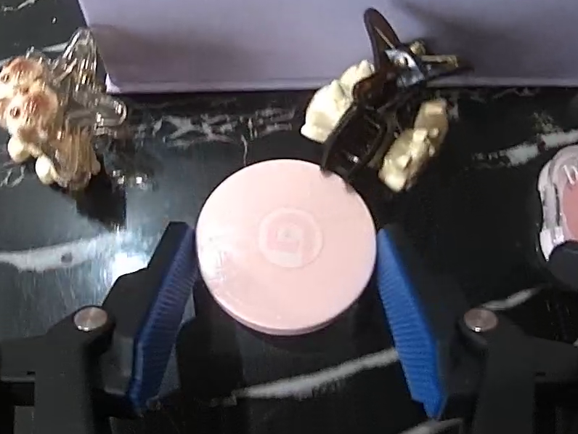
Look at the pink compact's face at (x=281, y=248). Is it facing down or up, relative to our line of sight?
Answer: Up.
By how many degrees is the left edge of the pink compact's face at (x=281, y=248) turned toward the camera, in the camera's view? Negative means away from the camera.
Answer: -3
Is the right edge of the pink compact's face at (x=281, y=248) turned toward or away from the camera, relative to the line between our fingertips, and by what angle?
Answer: 3 degrees toward.
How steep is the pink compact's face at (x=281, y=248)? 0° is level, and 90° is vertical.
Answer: 6 degrees.
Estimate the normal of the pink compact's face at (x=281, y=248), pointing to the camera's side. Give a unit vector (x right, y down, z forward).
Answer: x=-0.04, y=-0.31, z=-0.95
